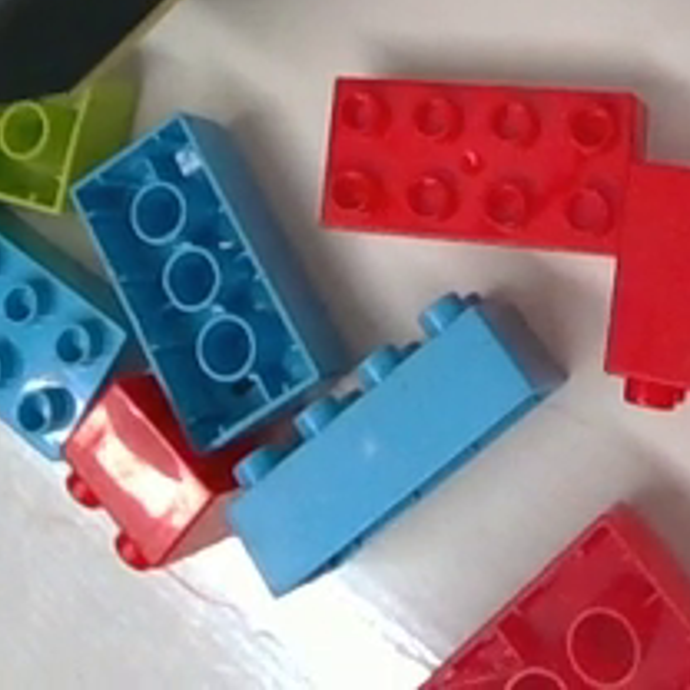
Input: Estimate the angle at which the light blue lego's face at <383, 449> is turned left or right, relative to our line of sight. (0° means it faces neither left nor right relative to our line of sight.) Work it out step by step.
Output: Normal (right, down, forward): x=-0.32, y=0.06, z=-0.95
Result: 17 deg left
